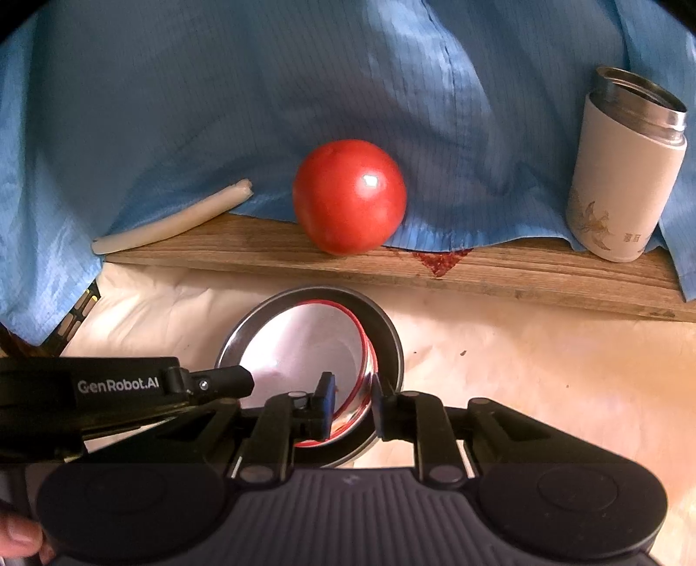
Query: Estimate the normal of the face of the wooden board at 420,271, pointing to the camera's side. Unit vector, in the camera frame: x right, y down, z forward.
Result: [-0.27, -0.53, -0.80]
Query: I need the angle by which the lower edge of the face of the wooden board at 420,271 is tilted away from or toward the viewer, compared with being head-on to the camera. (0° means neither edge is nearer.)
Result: toward by 34°
